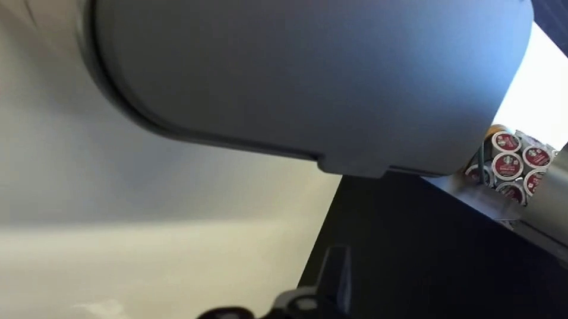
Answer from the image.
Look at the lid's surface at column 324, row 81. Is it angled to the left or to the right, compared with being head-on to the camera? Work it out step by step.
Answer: Normal (right, down, forward): x=0.58, y=0.39, z=-0.72
Result: to the right
